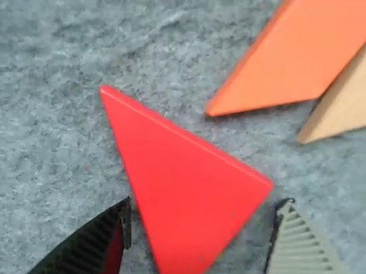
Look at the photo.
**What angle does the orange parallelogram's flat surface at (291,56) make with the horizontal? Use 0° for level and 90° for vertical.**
2 deg

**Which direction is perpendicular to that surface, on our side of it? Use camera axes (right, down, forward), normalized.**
[0.06, 0.26, -0.96]

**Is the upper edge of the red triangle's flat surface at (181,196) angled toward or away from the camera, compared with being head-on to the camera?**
toward

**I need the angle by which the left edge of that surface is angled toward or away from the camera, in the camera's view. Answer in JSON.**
{"direction": "none", "degrees": 0}

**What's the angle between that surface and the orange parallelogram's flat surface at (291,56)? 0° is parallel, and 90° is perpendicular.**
3 deg

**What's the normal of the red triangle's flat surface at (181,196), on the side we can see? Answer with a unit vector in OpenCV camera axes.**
[0.00, 0.28, -0.96]

